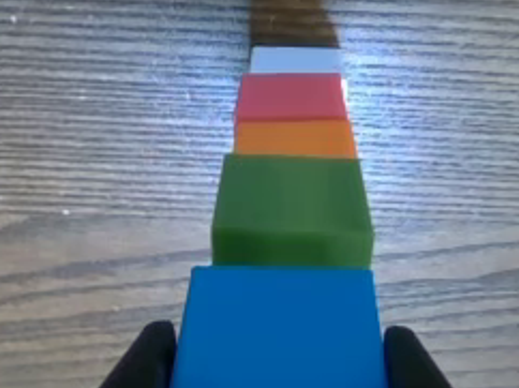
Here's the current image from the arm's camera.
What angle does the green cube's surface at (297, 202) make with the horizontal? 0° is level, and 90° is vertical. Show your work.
Normal (right, down, forward): (0.02, -0.80, -0.60)
Up: (-0.03, 0.49, -0.87)
Result: 82°
